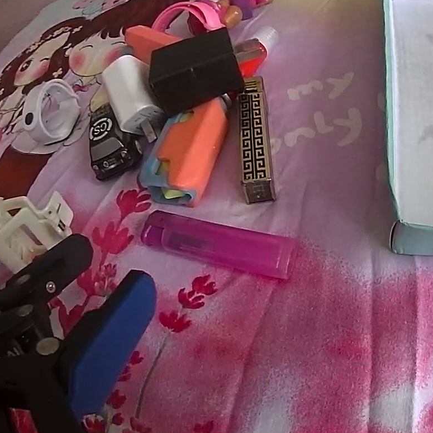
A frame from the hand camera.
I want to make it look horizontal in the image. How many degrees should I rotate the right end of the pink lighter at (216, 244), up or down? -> turn it 14° up
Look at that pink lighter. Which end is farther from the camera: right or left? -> left
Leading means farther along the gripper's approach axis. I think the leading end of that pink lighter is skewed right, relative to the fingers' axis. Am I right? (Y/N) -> N
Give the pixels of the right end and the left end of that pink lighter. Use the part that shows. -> (291, 261) and (143, 225)
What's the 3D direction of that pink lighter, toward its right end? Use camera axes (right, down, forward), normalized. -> (0.87, 0.18, -0.45)
